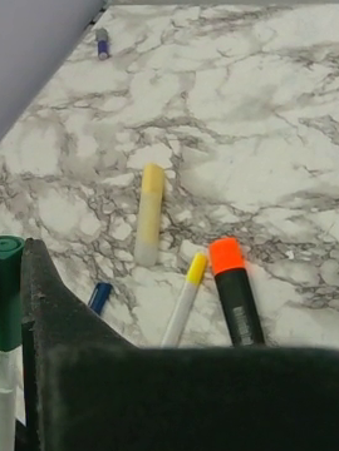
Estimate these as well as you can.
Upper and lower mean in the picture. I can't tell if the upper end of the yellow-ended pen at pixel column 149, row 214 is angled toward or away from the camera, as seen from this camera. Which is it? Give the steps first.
Ends: upper column 154, row 163; lower column 144, row 266
Axis, lower to upper (right, down, forward): (0.07, -0.85, 0.53)
Result: Away from the camera.
